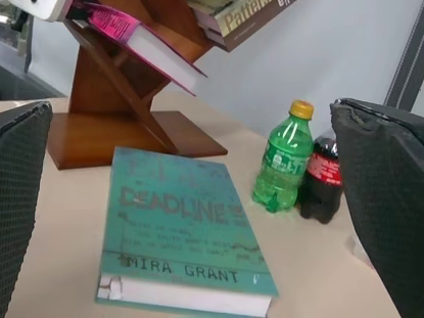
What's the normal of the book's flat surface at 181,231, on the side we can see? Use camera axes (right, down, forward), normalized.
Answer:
[0.24, -0.88, -0.42]
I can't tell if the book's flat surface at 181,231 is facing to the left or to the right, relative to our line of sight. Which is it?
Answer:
Right
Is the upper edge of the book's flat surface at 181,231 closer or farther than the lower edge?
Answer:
Farther
